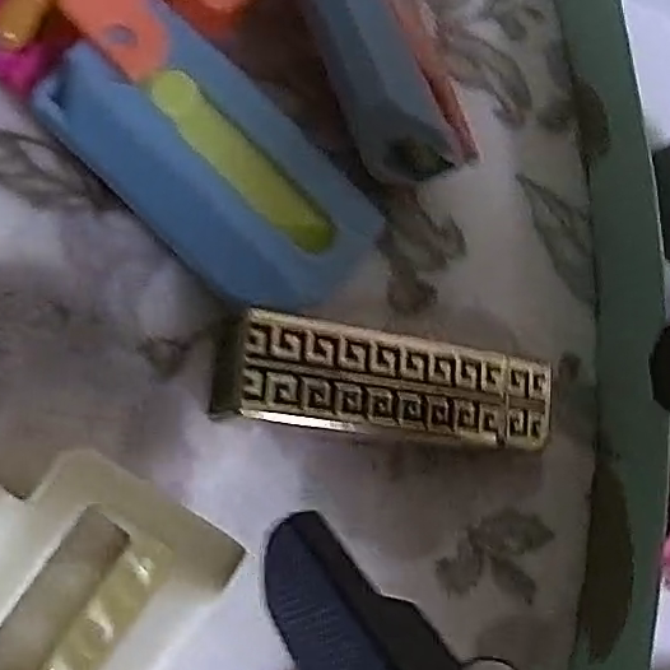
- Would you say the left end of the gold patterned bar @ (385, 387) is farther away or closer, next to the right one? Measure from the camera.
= closer
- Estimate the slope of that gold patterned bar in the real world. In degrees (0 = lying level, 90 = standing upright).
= 1°
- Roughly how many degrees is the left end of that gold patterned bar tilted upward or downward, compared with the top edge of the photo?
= 9° up
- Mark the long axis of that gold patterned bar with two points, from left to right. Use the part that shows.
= (214, 360) and (554, 412)
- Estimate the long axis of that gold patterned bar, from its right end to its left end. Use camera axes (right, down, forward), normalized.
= [-0.88, -0.15, -0.46]
